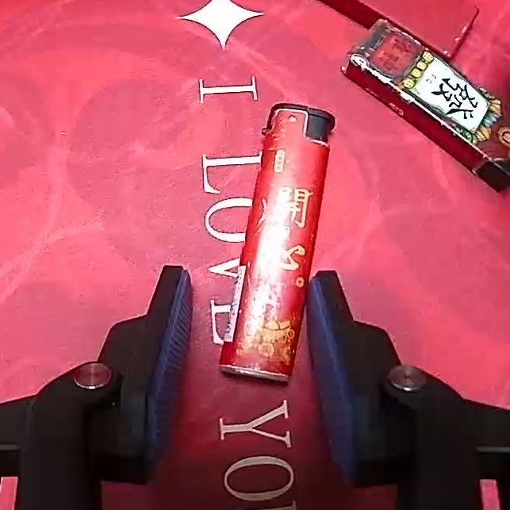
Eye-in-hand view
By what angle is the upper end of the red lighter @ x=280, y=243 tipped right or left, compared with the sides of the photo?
10° right

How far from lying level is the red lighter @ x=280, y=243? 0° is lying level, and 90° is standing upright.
2°

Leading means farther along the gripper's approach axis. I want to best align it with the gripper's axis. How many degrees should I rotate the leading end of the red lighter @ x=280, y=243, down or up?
turn it 52° down

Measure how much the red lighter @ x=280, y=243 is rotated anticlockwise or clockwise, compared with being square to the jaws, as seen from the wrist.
14° clockwise

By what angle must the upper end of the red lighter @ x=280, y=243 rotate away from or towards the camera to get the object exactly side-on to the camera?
turn it 16° towards the camera

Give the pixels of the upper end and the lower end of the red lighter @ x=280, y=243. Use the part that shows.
x=304, y=105 and x=254, y=380

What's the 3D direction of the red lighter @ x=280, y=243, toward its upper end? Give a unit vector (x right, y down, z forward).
x=0.19, y=-0.96, z=0.22

